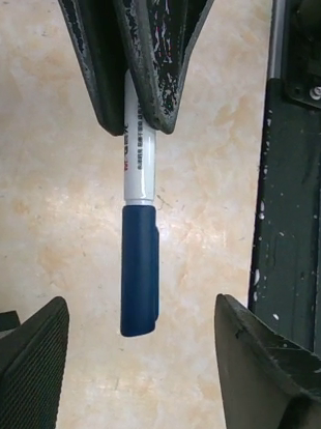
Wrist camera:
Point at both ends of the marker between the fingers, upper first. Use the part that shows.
(137, 73) and (139, 336)
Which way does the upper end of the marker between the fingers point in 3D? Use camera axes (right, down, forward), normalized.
x=-0.01, y=-1.00, z=0.02
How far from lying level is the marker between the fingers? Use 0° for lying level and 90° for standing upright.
15 degrees
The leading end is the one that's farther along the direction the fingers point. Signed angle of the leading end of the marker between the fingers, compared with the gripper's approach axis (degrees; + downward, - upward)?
-43
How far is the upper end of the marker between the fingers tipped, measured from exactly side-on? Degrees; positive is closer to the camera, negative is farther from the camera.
-2
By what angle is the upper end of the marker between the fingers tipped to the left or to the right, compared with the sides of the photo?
0 degrees
